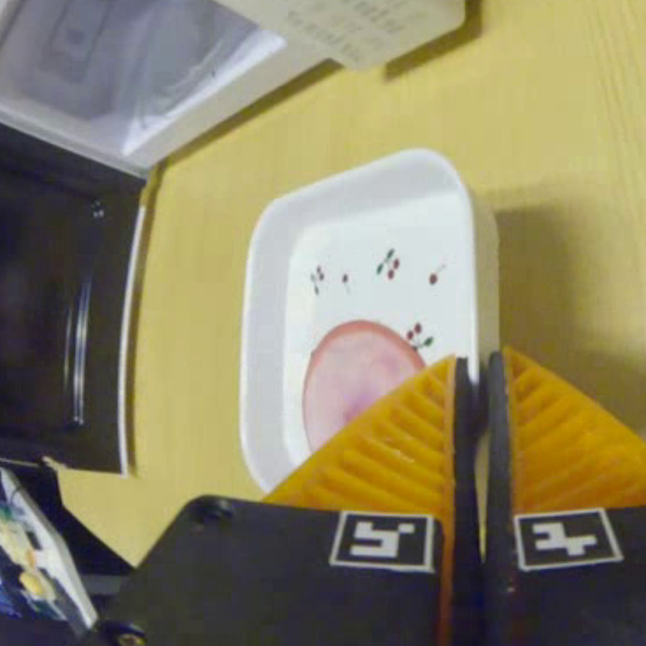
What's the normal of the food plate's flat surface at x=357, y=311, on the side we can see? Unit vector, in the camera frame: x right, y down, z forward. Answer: x=-0.77, y=-0.10, z=-0.63
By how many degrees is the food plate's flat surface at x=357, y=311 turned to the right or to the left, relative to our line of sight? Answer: 47° left
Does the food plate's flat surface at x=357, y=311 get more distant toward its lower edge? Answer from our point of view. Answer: no
